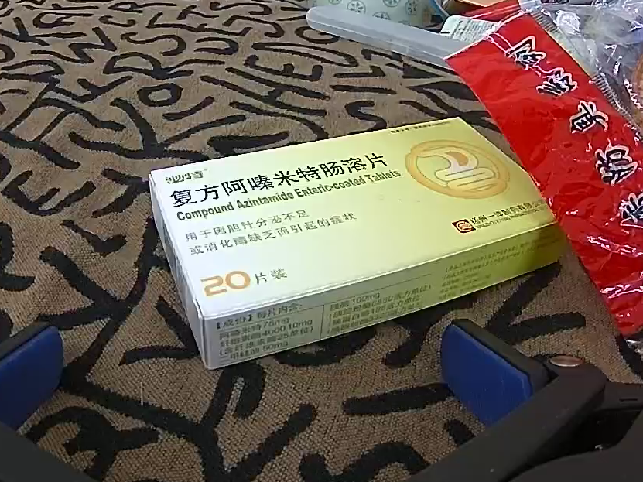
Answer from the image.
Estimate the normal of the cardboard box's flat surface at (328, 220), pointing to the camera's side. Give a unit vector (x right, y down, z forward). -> [0.07, -0.76, -0.65]
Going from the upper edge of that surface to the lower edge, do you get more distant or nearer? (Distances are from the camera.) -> nearer
